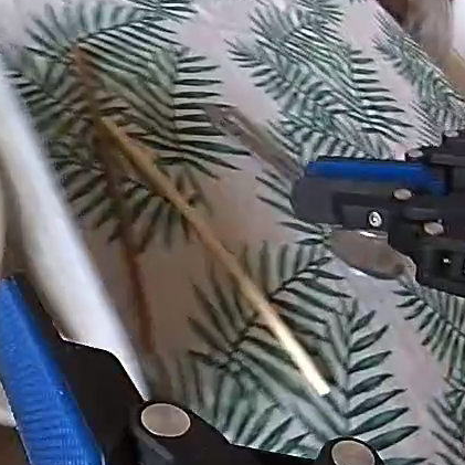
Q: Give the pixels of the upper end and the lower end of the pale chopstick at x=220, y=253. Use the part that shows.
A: x=103, y=116 and x=326, y=395
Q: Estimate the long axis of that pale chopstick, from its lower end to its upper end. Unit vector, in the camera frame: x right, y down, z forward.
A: [-0.65, -0.73, 0.19]
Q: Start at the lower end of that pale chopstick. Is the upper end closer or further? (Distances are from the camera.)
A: Further
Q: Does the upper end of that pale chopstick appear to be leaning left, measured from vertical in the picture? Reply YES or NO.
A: YES
